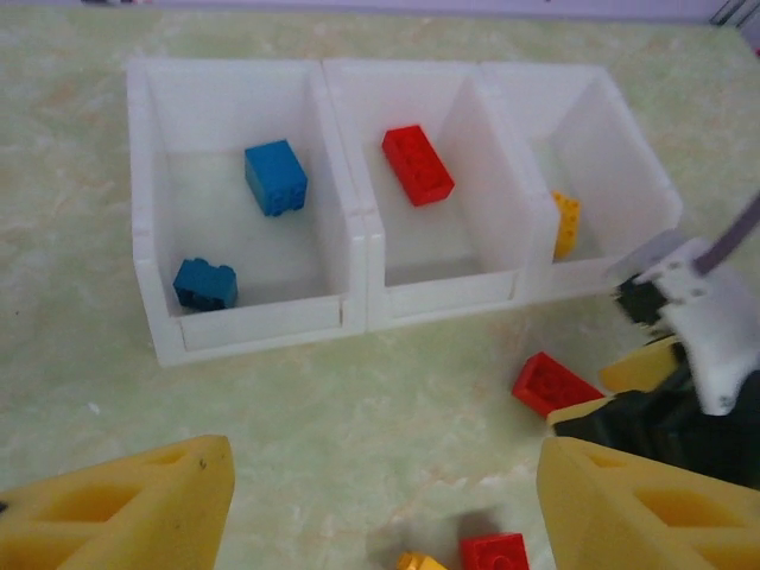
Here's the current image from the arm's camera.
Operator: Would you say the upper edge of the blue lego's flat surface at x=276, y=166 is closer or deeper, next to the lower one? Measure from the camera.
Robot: Deeper.
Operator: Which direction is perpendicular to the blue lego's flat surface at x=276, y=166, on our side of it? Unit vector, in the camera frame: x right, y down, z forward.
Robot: (0.21, -0.39, -0.90)
